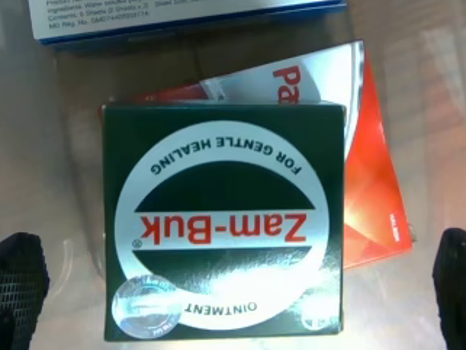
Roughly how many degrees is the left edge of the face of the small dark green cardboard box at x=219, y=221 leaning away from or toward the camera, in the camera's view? toward by 2°
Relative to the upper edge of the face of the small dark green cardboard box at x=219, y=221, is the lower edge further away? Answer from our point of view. yes
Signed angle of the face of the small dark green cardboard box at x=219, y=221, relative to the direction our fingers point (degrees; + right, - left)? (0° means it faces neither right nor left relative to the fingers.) 3
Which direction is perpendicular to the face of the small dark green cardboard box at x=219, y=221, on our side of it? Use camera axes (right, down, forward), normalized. (0.06, 0.20, -0.98)
